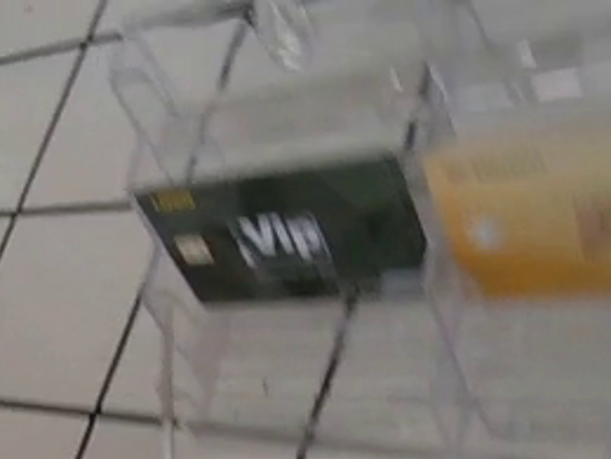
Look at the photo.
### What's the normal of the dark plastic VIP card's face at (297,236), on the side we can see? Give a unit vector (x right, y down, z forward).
[-0.31, 0.68, -0.67]

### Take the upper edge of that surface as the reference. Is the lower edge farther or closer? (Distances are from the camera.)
Farther

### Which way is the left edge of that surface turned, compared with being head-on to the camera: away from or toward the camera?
Away

